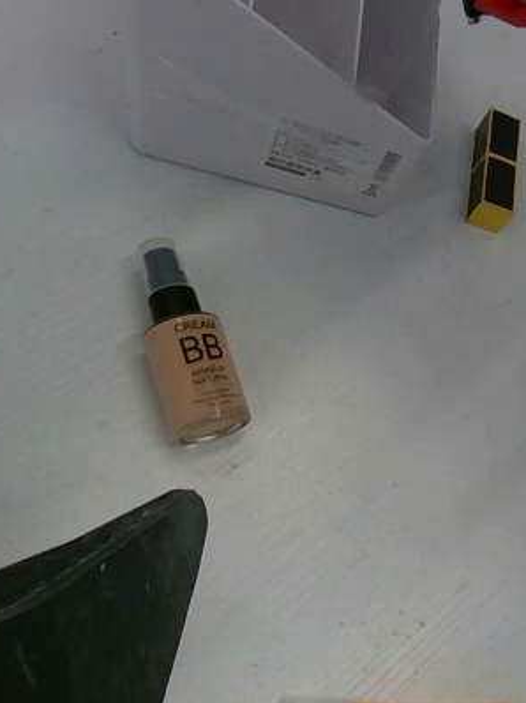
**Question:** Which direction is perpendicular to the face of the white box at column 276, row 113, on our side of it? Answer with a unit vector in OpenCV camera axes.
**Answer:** (-0.12, 0.92, -0.37)

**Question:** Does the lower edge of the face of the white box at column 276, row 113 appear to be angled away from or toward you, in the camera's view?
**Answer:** Away.

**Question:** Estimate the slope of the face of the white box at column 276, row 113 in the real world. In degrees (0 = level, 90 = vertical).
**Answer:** 88°.

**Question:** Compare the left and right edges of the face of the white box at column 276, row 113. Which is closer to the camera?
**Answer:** Right.

